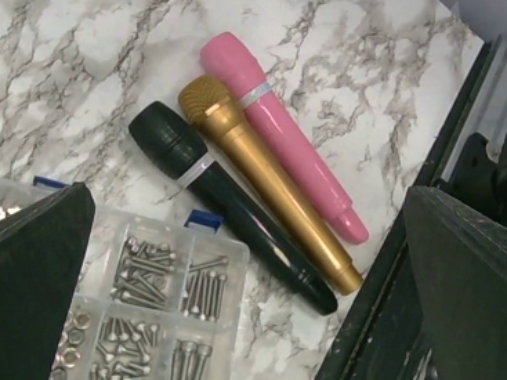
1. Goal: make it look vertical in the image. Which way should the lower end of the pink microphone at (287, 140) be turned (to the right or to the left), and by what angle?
Turn it left by 36 degrees.
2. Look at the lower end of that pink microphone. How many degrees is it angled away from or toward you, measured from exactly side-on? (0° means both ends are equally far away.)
Away by 3 degrees.
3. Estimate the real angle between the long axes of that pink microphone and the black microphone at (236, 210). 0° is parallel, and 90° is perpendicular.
9 degrees.
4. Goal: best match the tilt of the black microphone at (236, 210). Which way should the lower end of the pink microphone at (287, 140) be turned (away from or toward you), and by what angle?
Turn it away from me by 6 degrees.
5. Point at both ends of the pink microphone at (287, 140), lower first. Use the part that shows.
(361, 244) and (213, 37)
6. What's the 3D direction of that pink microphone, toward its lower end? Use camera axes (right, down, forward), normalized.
[0.58, 0.81, 0.09]
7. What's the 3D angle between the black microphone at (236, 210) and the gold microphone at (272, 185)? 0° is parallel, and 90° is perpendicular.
5 degrees.
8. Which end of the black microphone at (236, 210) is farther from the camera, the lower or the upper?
Lower.
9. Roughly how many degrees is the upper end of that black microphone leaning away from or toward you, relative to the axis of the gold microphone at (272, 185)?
Toward by 3 degrees.
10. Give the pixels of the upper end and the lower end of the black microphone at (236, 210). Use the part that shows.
(141, 111) and (334, 311)
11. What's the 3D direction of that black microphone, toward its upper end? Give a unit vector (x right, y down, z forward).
[-0.68, -0.71, -0.17]
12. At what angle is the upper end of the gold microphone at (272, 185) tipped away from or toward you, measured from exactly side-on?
Toward by 8 degrees.
